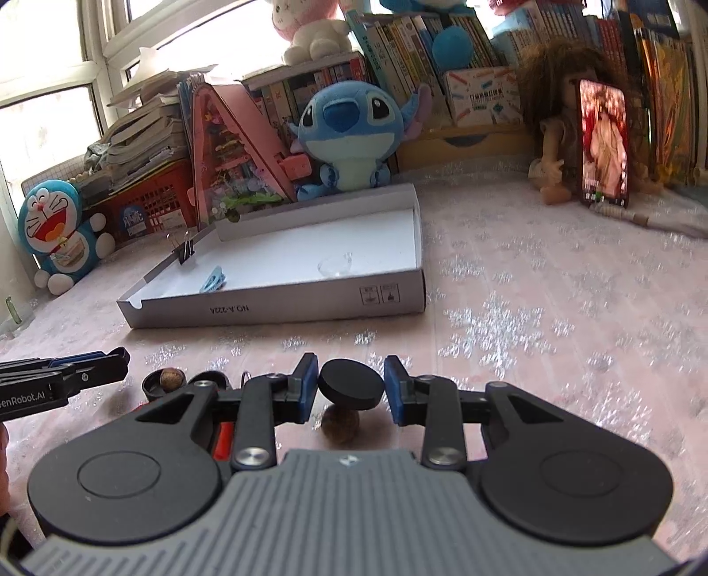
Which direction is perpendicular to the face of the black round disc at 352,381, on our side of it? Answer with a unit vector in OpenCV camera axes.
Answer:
[0.39, -0.85, -0.36]
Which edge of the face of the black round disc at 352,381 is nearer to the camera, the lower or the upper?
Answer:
Lower
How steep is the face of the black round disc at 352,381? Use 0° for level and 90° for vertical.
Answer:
36°
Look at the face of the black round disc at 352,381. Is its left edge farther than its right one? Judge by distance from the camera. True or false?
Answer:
False
